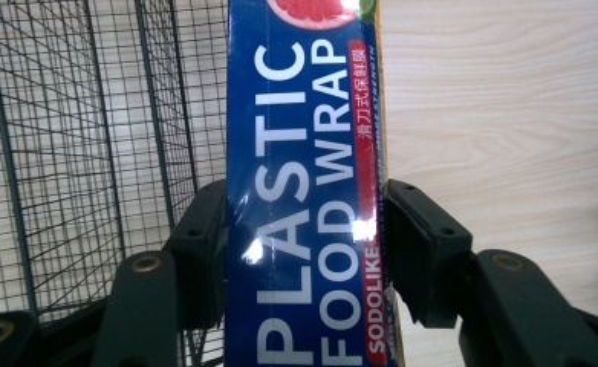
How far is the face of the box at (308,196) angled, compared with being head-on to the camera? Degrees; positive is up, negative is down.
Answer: 5
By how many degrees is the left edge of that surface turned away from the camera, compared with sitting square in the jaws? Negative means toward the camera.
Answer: 6
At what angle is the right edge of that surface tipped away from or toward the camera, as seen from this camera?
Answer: 0°
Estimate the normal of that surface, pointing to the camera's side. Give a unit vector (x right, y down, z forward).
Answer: (-0.02, -0.13, -0.99)
